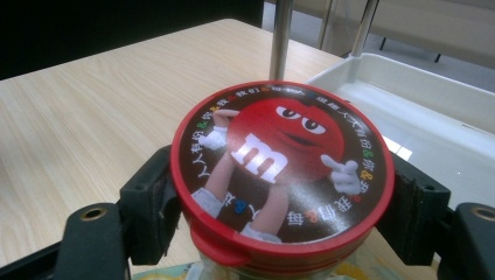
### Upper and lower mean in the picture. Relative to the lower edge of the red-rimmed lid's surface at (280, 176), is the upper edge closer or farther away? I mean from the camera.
Farther away.

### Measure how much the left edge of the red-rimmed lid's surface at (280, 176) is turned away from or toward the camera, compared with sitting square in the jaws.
Toward by 2 degrees.

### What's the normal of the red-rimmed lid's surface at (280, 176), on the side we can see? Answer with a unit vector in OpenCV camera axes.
[0.04, -0.65, -0.75]

